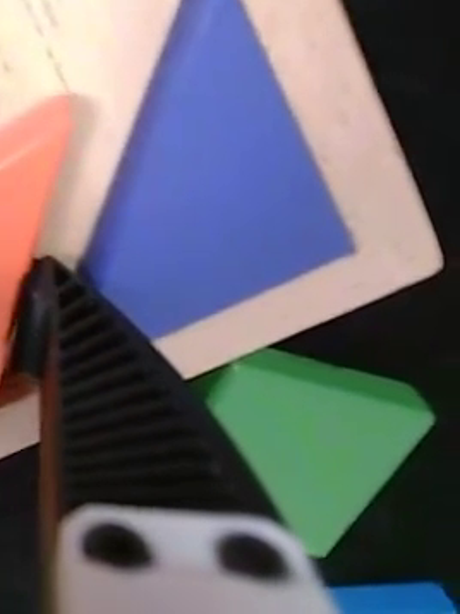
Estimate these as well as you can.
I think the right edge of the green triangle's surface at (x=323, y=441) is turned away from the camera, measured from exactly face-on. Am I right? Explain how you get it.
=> Normal (right, down, forward): x=0.30, y=0.58, z=-0.76
Result: yes
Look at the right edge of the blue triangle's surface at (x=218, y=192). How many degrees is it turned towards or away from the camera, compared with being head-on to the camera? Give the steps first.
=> Normal (right, down, forward): x=0.27, y=0.58, z=-0.76
Result: away from the camera by 18 degrees
